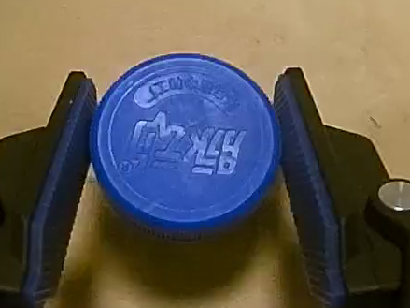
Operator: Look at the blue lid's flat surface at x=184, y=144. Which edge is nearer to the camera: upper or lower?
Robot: Lower.
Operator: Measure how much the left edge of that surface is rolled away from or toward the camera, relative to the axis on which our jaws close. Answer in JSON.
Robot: {"direction": "away", "degrees": 1}
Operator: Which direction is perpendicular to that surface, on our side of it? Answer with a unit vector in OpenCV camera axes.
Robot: (0.02, -0.30, -0.95)
